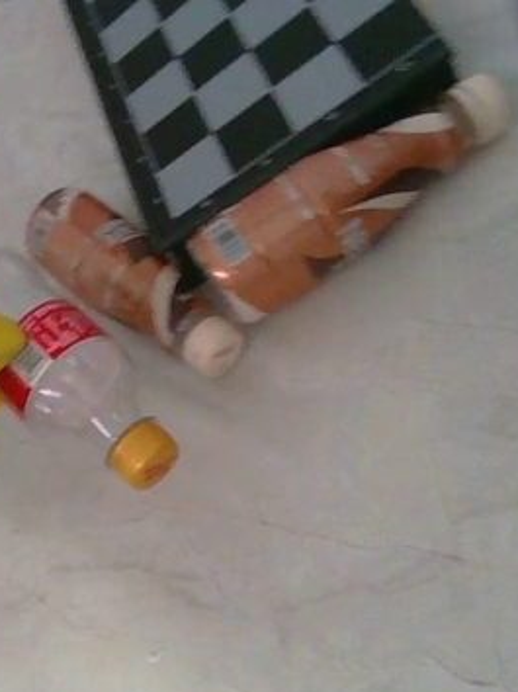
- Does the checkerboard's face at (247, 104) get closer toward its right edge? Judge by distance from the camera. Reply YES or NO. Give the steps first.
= Normal (right, down, forward): [-0.41, -0.43, -0.80]
Result: YES
